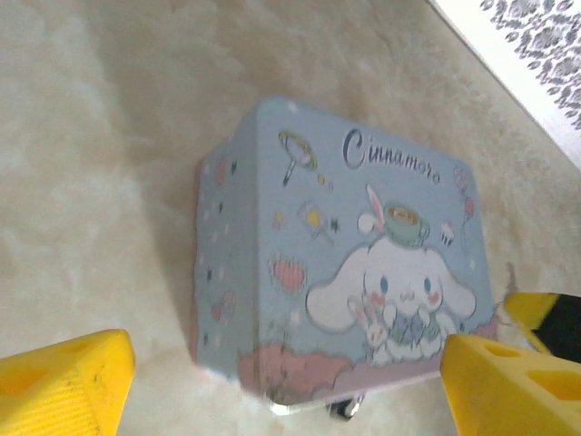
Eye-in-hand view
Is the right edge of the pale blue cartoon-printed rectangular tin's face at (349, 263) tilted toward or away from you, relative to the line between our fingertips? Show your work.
Normal (right, down, forward): x=0.57, y=-0.21, z=-0.79
Line between the fingertips: x=1.00, y=0.01, z=0.01
Result: away from me

